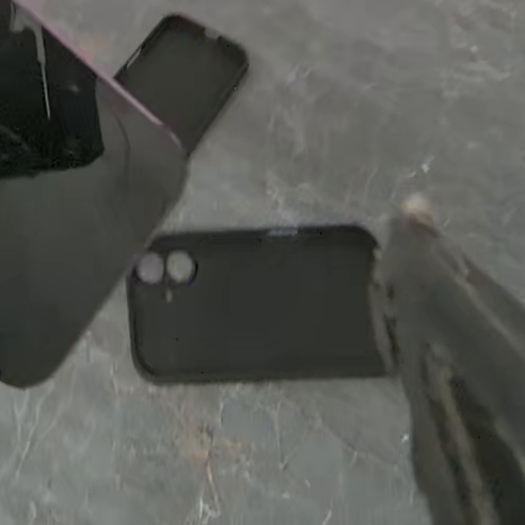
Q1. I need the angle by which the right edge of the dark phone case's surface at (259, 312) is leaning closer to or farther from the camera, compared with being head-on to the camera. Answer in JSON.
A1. {"direction": "farther", "degrees": 3}

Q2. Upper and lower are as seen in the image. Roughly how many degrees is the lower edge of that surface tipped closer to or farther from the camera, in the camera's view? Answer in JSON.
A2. {"direction": "closer", "degrees": 22}

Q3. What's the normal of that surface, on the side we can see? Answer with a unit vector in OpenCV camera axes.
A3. [0.05, -0.43, -0.90]

